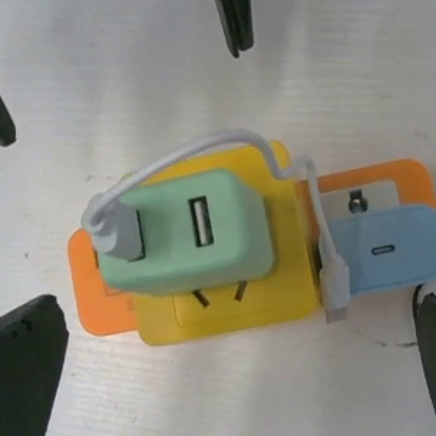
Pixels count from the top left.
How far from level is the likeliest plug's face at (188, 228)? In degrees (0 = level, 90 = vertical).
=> 7 deg
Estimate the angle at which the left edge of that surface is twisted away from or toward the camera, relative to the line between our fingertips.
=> 4 deg away from the camera
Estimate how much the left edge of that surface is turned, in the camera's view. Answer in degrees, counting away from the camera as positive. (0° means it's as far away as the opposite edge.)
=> 10
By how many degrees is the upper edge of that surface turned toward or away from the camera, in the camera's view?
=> 10 deg away from the camera
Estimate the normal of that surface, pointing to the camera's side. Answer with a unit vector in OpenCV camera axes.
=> [-0.12, -0.19, -0.97]
